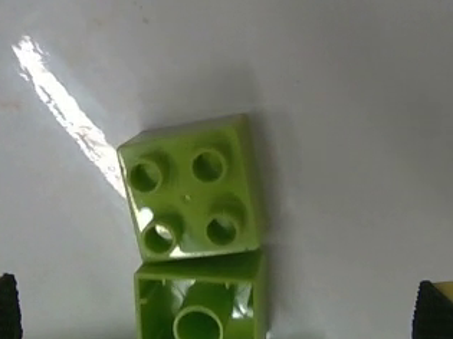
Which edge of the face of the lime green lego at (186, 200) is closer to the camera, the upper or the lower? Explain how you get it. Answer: Normal (right, down, forward): (-0.09, 0.22, -0.97)
Result: upper
